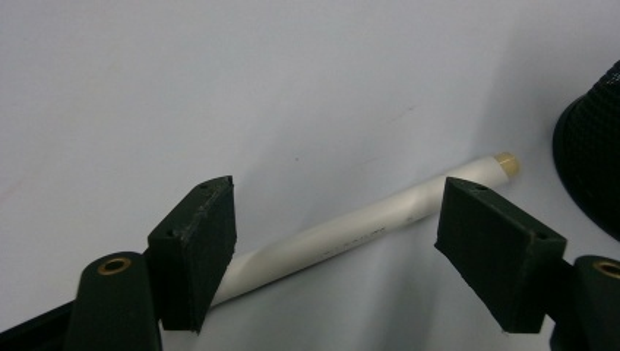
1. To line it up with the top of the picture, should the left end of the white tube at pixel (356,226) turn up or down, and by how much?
turn it 24° up
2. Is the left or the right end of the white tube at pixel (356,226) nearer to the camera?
left
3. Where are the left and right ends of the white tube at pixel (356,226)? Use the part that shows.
(208,292) and (513,155)
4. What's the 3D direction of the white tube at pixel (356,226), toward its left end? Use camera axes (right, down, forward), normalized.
(-0.92, 0.39, -0.08)
